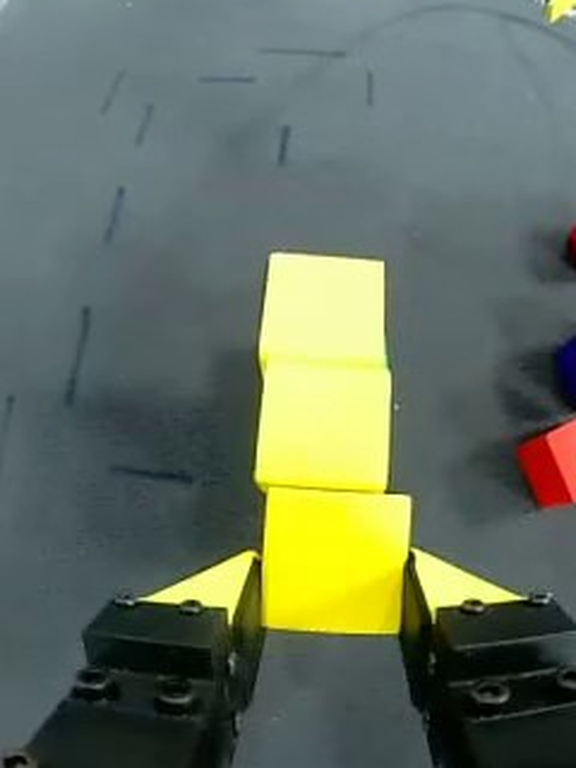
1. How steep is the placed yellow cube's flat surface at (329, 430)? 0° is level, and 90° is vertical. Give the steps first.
Normal (right, down, forward): [0.03, -0.54, -0.84]
Up: [-0.01, -0.29, -0.96]
Result: 16°.
